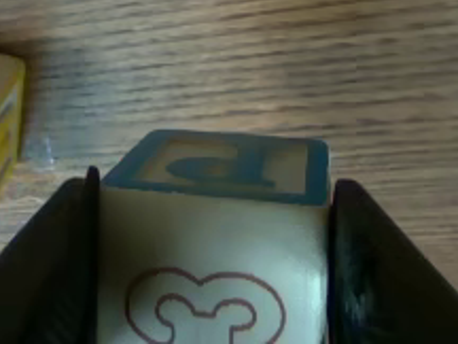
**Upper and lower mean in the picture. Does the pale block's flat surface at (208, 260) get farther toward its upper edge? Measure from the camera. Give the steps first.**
Normal (right, down, forward): [-0.11, 0.35, -0.93]
Result: No

